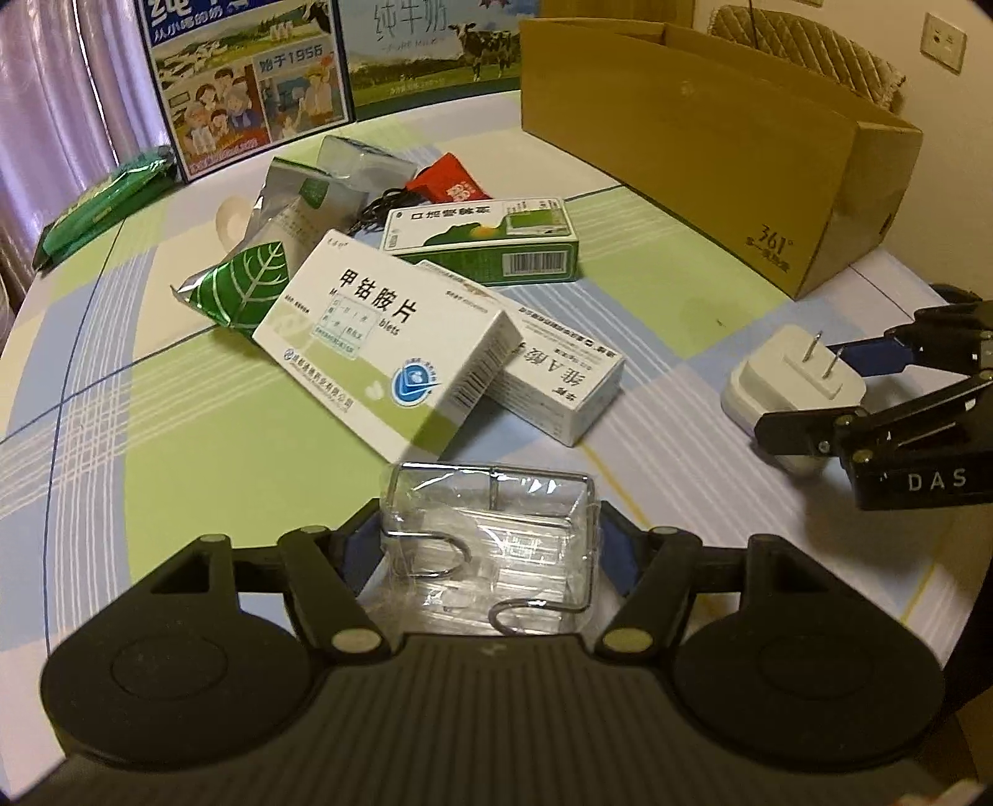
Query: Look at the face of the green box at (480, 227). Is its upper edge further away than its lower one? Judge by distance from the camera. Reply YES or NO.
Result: YES
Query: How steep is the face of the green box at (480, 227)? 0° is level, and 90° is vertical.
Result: 1 degree
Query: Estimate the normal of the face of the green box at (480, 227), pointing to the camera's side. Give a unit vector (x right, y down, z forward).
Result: x=-0.04, y=-0.60, z=-0.80
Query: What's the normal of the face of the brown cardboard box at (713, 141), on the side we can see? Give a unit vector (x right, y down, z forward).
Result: x=-0.86, y=0.44, z=-0.27
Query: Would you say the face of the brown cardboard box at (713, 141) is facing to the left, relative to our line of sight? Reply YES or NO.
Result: YES
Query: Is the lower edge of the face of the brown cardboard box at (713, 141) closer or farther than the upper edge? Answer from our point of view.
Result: farther
